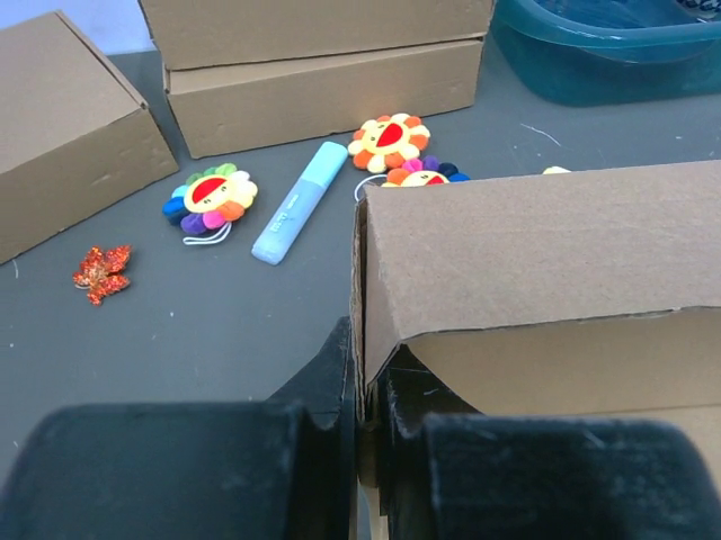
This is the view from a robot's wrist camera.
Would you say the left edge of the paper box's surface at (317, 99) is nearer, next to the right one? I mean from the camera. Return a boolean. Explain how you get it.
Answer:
Normal (right, down, forward): [0.24, 0.74, -0.63]
Result: True
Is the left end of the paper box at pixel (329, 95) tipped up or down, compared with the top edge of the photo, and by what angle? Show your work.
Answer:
Ends: left (175, 121); right (481, 71)
Result: 9° down
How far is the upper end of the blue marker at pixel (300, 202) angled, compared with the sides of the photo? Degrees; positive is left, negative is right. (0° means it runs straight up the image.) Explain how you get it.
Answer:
Ends: upper (338, 142); lower (262, 261)
Result: -32
